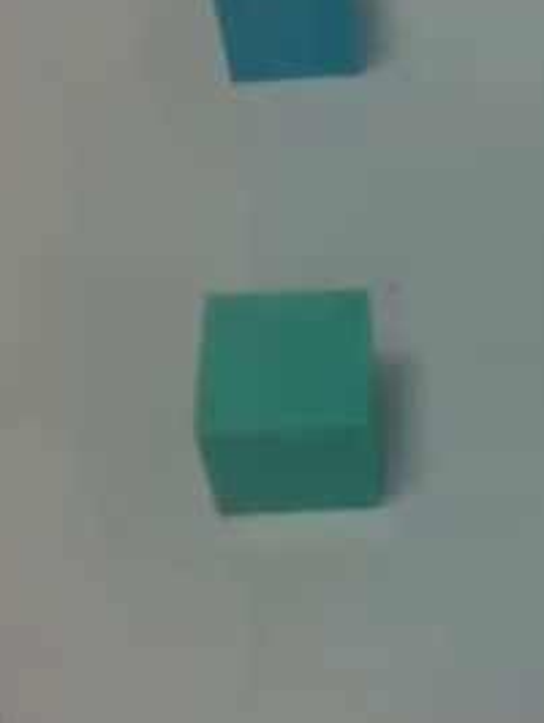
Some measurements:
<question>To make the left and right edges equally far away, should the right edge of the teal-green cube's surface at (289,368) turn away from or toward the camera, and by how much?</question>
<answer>Turn it away from the camera by 8 deg</answer>
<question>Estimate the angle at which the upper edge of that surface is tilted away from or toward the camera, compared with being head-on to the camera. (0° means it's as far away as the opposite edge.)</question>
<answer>Away by 34 deg</answer>
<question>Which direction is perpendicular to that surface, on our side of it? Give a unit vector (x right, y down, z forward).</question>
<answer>(-0.12, -0.56, -0.82)</answer>
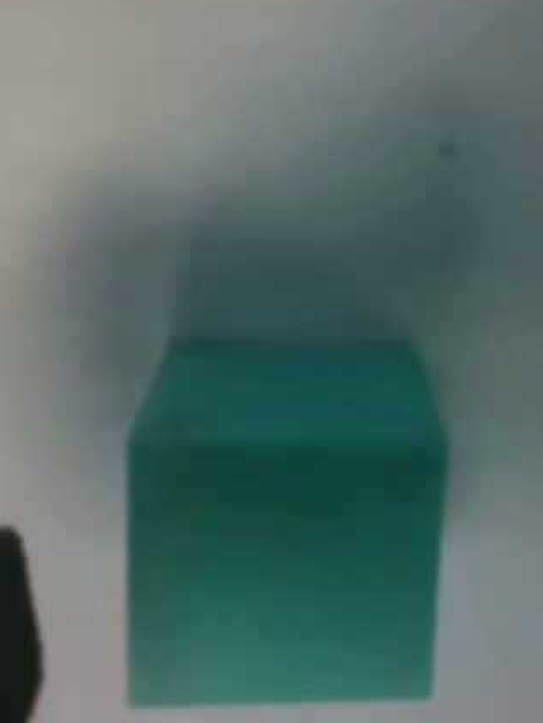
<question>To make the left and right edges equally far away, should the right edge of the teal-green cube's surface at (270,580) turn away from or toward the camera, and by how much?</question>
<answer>Turn it away from the camera by 2 deg</answer>
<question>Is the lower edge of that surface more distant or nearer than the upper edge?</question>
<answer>More distant</answer>
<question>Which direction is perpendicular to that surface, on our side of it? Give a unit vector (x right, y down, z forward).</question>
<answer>(-0.03, 0.23, -0.97)</answer>
